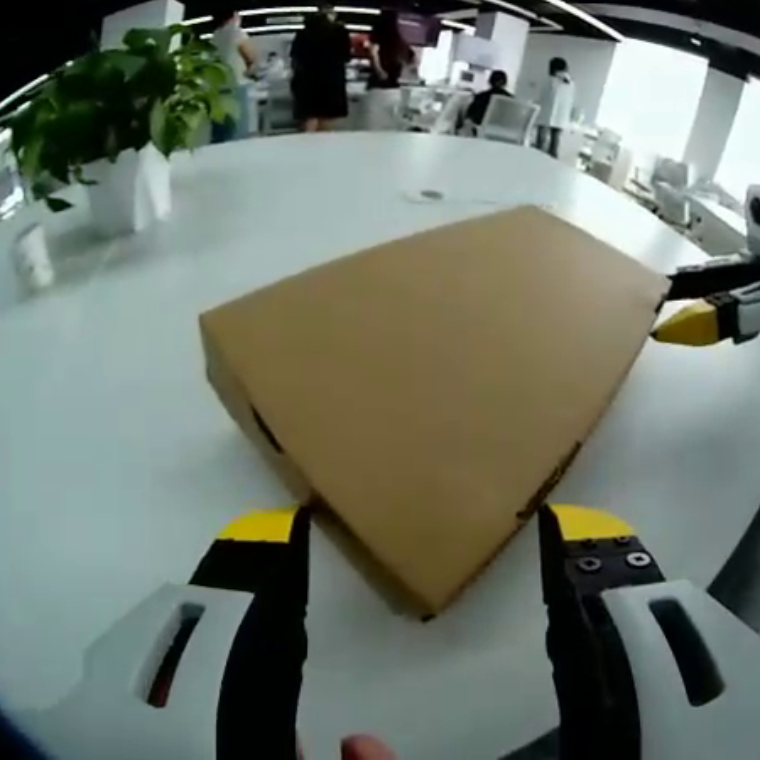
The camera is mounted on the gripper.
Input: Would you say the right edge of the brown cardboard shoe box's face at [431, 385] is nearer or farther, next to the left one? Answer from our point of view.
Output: Farther.
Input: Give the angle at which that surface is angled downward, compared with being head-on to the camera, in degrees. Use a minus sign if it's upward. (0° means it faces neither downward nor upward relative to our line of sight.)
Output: -38
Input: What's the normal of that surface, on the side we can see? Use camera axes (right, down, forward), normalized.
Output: x=0.08, y=-0.61, z=-0.79
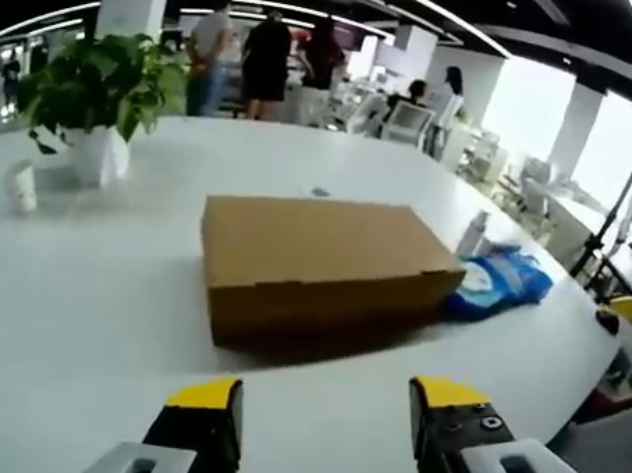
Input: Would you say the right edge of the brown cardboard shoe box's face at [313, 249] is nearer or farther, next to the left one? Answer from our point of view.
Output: Farther.
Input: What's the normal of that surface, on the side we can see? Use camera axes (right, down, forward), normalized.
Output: x=0.21, y=-0.80, z=-0.56
